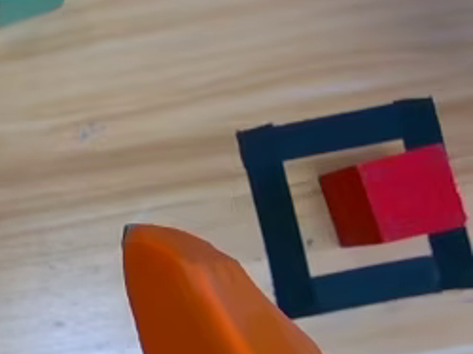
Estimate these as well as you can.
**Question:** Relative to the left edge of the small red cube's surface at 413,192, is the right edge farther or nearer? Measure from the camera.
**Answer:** Farther

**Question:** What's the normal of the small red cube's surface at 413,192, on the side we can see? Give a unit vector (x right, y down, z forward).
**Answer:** x=0.39, y=-0.14, z=-0.91

